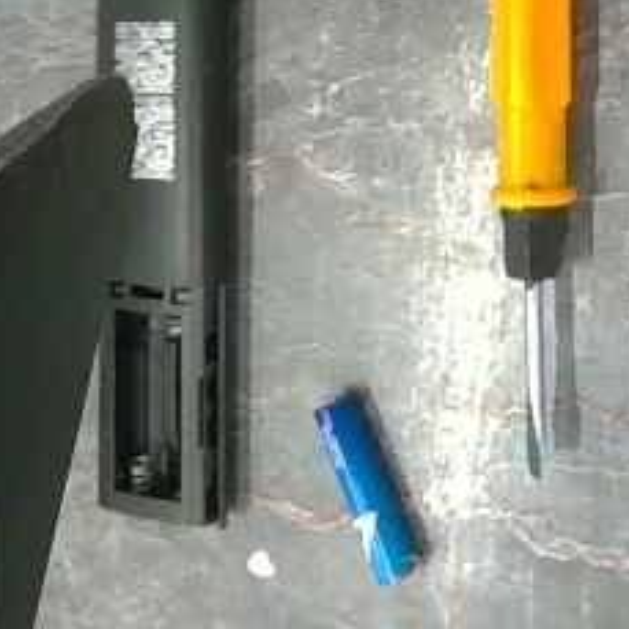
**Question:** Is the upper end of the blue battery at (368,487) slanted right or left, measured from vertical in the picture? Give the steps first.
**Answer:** Ends: upper (336,398); lower (401,581)
Result: Left

